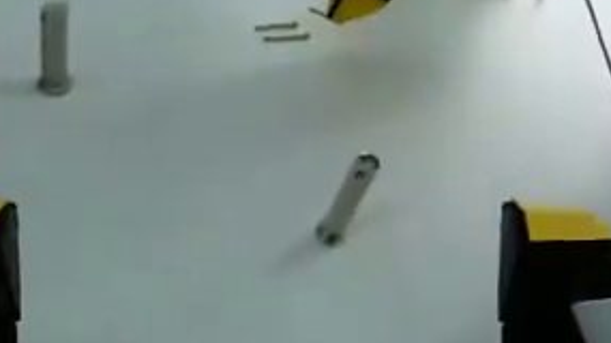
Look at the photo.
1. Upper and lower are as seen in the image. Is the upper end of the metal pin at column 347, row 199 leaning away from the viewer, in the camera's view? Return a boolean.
False
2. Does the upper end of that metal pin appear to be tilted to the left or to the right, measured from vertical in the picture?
Right
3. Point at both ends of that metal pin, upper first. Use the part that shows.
column 371, row 154 and column 323, row 243
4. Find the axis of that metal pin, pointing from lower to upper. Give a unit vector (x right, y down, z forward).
(0.27, -0.68, -0.69)
